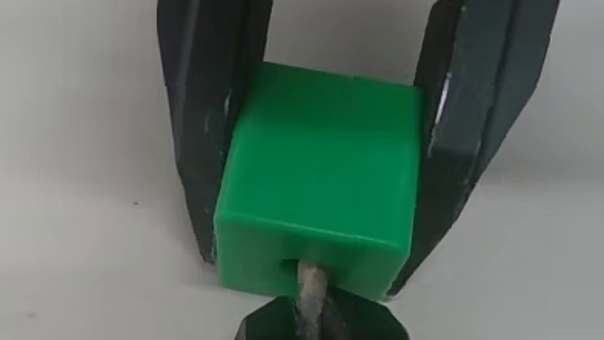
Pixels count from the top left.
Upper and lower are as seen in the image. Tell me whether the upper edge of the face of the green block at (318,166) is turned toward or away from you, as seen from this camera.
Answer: Away.
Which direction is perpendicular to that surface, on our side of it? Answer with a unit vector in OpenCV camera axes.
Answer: (0.09, -0.52, -0.85)
